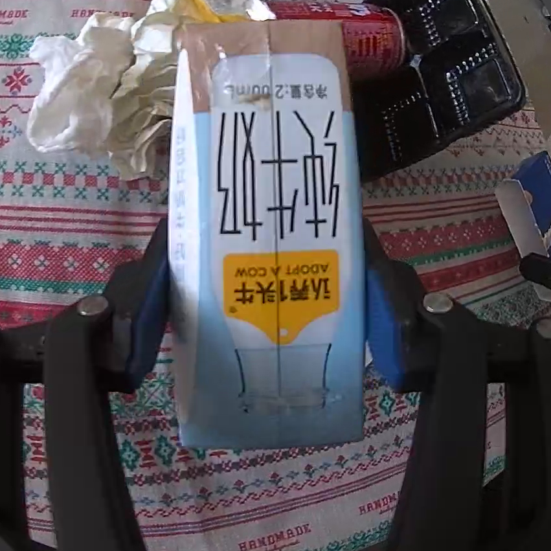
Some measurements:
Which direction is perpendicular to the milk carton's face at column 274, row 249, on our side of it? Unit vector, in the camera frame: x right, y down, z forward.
x=0.04, y=0.09, z=-1.00
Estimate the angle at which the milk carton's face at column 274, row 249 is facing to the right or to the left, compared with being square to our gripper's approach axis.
Left by 1 degree
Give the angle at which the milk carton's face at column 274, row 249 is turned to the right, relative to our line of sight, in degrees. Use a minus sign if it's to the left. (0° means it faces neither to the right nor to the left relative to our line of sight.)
2
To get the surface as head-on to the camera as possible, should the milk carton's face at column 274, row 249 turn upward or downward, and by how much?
Turn it up by 1 degree
